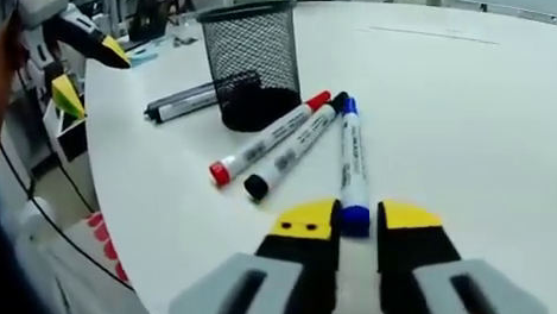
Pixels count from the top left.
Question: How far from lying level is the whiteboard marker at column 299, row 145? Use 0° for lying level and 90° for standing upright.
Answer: 0°

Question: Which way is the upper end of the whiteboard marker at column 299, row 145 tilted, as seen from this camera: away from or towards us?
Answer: away

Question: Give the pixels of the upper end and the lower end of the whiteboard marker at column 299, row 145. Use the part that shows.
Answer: column 346, row 93 and column 252, row 196

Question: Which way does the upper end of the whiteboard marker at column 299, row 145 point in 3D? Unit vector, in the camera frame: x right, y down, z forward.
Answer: x=0.57, y=-0.59, z=0.57

